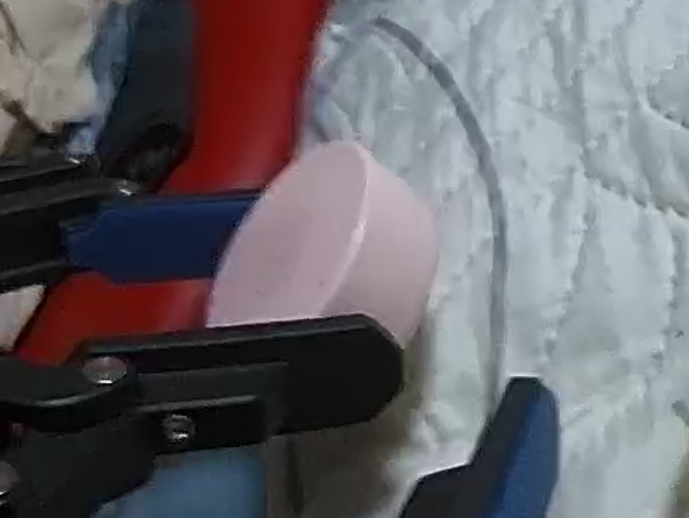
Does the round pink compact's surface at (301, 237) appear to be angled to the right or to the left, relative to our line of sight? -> Left
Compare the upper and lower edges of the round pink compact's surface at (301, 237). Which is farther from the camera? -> Upper
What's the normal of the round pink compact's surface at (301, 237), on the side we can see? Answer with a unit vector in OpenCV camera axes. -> (-0.74, -0.46, -0.50)
